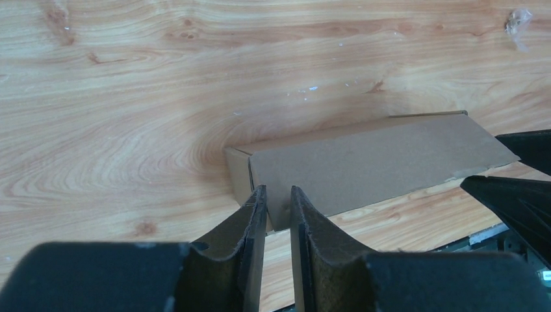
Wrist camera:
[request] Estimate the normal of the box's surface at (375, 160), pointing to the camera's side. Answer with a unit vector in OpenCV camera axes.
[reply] [0.07, -0.64, -0.77]
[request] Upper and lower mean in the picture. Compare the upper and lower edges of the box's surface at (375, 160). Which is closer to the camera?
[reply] Lower.
